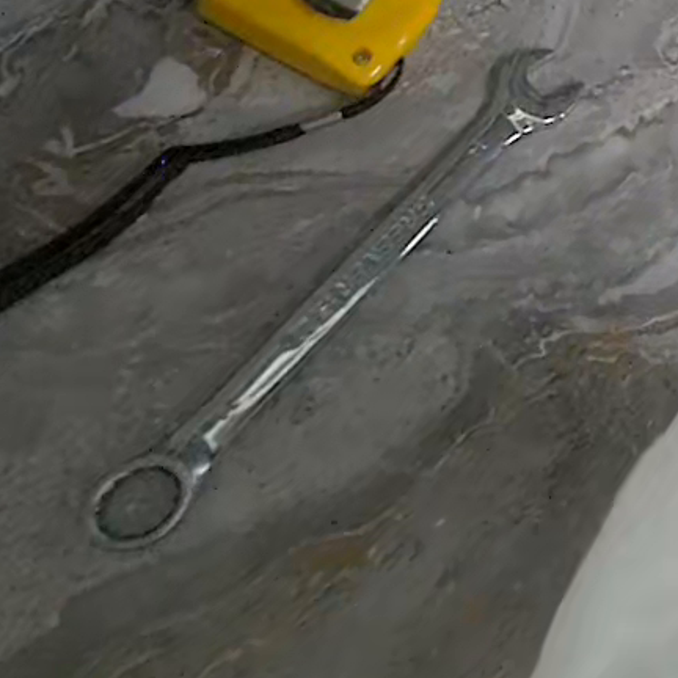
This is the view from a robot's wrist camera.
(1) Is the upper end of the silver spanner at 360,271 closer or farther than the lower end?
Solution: Farther.
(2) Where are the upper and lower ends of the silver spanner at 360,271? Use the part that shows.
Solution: 557,62 and 99,544
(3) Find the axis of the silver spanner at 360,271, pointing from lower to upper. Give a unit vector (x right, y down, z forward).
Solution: x=0.61, y=-0.77, z=0.19
